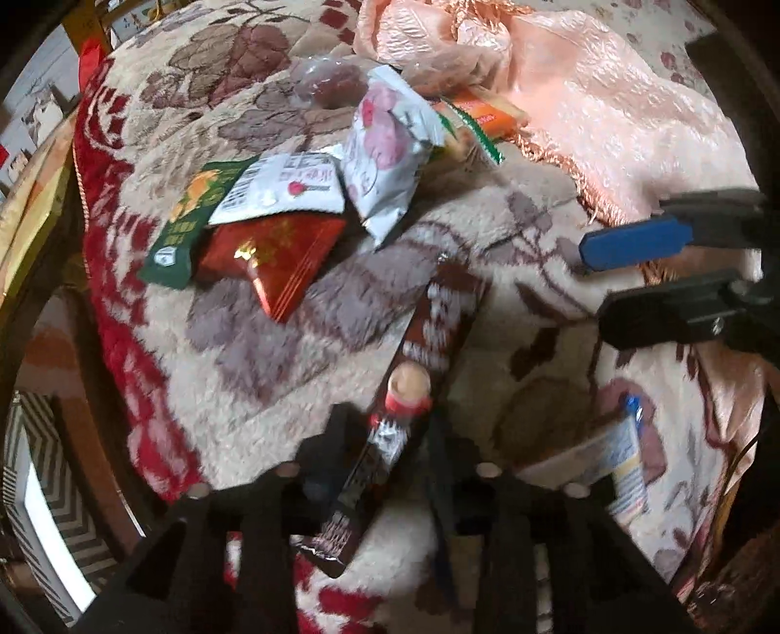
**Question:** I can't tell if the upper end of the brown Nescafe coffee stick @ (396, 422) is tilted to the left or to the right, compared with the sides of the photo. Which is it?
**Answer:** Right.

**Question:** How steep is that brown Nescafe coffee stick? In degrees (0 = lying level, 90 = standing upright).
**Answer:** 2 deg.

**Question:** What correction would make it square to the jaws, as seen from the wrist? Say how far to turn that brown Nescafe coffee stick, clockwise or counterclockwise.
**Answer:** Turn it 26 deg CCW.

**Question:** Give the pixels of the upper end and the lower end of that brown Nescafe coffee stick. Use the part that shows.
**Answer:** (461, 265) and (322, 573)

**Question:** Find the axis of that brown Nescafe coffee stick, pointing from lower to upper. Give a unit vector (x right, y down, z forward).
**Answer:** x=0.40, y=-0.88, z=0.26

